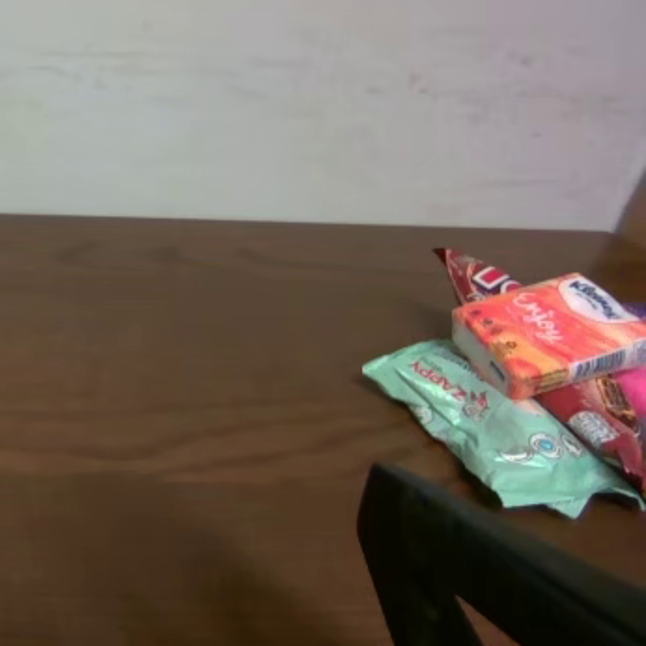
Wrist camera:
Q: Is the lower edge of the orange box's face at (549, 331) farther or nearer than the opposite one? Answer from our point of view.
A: Nearer.
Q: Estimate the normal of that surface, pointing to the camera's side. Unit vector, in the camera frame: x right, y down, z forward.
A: x=-0.10, y=-0.67, z=-0.74
